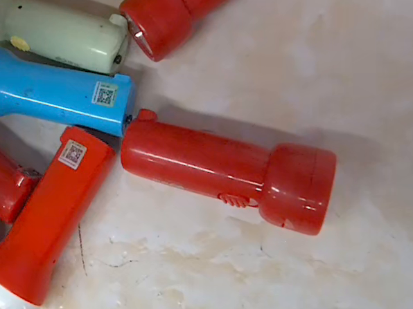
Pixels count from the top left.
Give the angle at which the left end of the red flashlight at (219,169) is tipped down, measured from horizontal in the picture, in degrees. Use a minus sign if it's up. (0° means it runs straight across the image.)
-16
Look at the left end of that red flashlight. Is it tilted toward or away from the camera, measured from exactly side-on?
Away
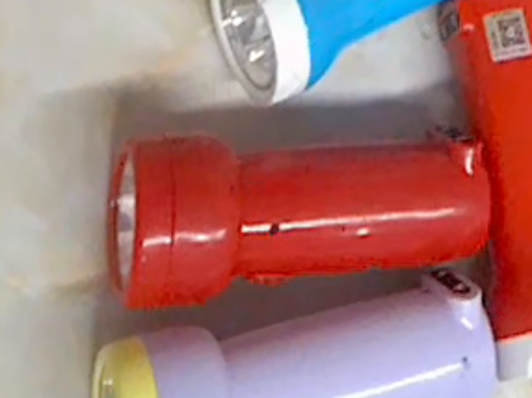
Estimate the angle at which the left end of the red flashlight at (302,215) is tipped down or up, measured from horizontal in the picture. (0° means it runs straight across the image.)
4 degrees down
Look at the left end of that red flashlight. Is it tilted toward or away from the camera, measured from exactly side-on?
Toward
